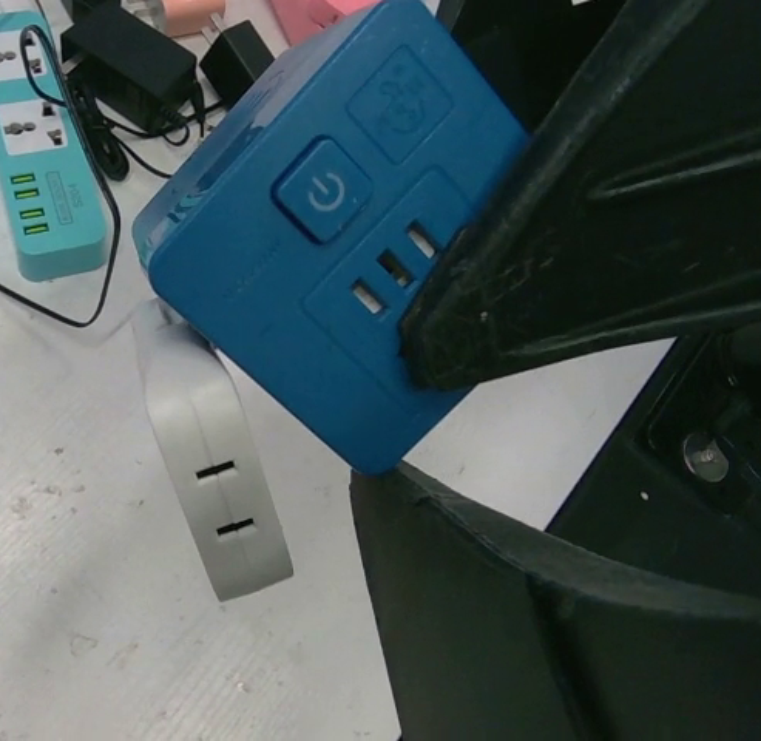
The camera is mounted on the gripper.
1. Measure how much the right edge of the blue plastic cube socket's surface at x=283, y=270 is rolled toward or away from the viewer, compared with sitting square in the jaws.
away from the viewer by 7°
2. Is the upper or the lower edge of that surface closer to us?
the upper edge
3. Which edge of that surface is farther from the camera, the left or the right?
the right edge
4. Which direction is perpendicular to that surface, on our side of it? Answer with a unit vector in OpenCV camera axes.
x=0.36, y=0.30, z=-0.88
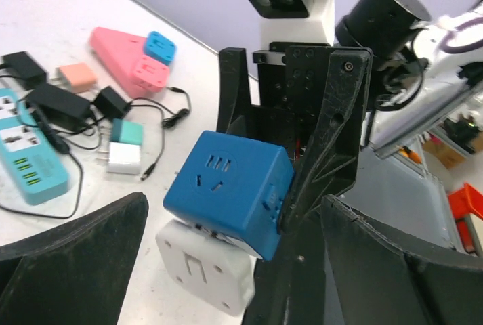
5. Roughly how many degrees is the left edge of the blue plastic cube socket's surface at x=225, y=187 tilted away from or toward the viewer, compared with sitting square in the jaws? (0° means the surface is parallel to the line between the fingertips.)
away from the viewer by 19°
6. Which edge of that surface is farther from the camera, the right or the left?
the left edge
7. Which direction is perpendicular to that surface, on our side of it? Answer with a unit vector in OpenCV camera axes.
x=-0.34, y=-0.50, z=-0.79
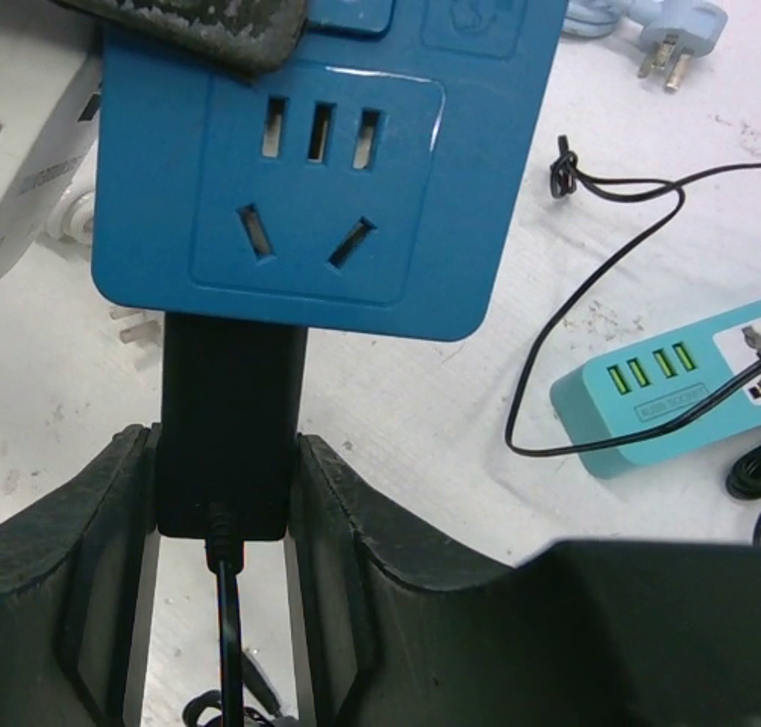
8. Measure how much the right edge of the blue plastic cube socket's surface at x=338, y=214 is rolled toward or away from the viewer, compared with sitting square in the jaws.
toward the viewer by 1°
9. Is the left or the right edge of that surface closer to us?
the left edge
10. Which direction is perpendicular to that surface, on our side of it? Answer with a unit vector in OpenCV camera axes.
x=0.19, y=0.36, z=-0.91
